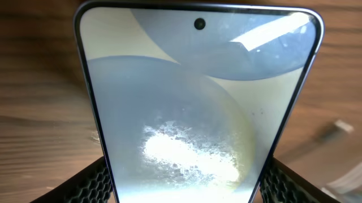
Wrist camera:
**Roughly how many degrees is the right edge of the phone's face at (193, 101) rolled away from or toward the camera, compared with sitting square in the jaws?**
1° away.

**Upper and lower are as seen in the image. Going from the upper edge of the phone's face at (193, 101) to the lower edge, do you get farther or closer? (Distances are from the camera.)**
Farther.

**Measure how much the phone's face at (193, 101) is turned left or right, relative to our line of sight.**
5° right.

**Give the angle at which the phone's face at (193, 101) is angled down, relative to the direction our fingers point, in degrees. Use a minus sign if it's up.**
2

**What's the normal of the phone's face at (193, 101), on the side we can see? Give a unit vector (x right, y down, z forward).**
[0.02, 0.47, -0.88]

